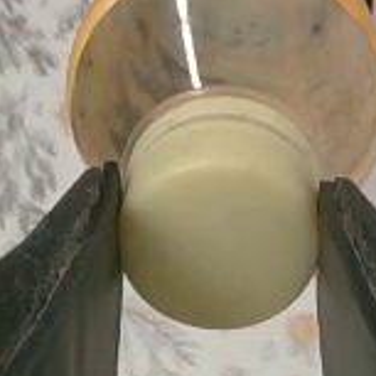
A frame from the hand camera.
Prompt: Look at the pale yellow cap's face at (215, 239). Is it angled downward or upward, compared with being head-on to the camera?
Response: Down

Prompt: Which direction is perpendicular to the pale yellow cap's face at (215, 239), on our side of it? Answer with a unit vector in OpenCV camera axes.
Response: (-0.01, 0.46, -0.89)

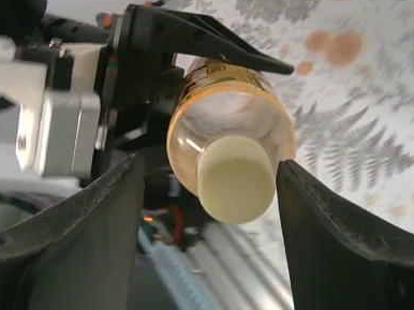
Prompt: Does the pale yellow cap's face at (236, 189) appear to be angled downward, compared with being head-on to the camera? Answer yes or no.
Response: Yes

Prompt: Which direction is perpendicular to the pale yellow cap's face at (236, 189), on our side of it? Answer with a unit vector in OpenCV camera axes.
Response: (0.02, 0.29, -0.96)

